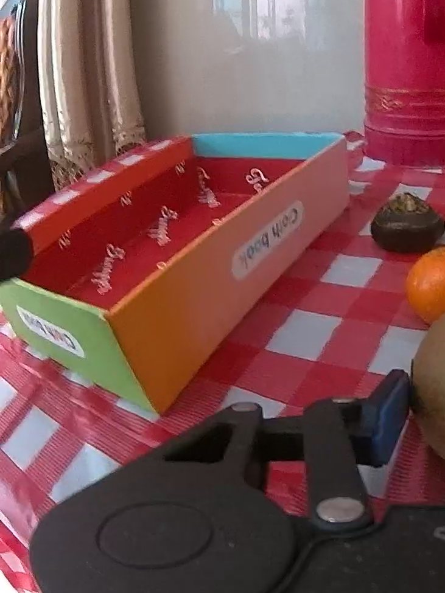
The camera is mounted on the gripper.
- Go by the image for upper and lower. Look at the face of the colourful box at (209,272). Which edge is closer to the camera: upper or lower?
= upper
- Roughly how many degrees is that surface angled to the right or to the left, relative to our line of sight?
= 49 deg right
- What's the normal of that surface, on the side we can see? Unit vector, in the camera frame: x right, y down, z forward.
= [0.77, 0.16, -0.61]
